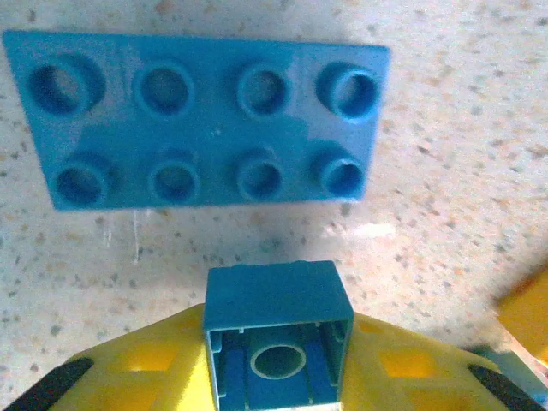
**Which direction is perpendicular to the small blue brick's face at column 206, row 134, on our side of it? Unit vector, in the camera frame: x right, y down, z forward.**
(0.18, 0.41, -0.90)

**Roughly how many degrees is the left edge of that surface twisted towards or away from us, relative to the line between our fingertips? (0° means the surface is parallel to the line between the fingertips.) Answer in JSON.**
{"direction": "towards", "degrees": 11}

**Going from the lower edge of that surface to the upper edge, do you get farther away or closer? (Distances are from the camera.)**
Closer

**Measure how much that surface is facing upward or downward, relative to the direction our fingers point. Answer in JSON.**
{"direction": "up", "degrees": 3}

